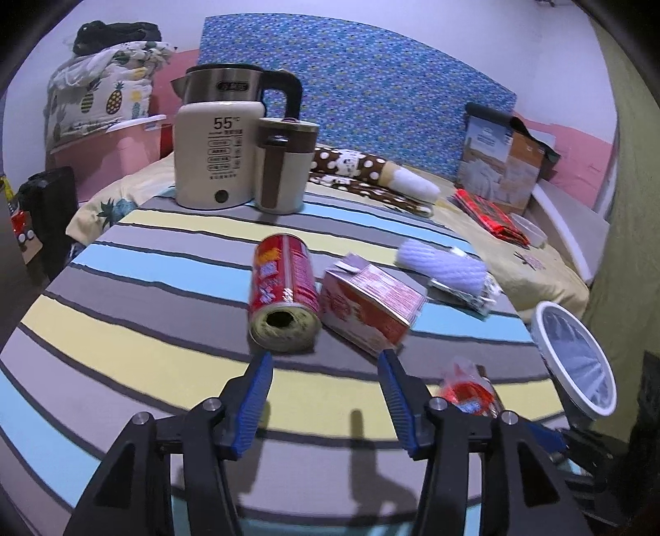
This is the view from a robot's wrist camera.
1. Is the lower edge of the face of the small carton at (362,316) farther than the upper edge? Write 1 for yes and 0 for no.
1
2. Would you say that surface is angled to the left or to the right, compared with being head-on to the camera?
To the left.
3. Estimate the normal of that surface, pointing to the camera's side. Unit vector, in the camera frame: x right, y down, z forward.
[-0.56, 0.38, -0.73]
